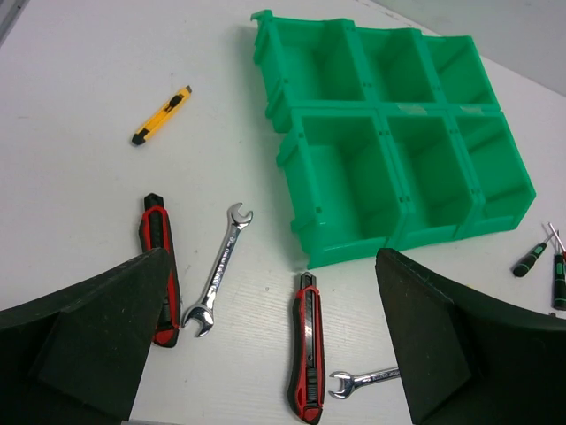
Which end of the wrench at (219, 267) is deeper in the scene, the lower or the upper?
upper
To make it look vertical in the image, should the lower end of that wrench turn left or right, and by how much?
turn it 21 deg right
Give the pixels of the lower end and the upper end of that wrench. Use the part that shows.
(194, 335) and (243, 204)
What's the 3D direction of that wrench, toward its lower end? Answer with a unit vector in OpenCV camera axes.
[-0.28, 0.87, -0.39]
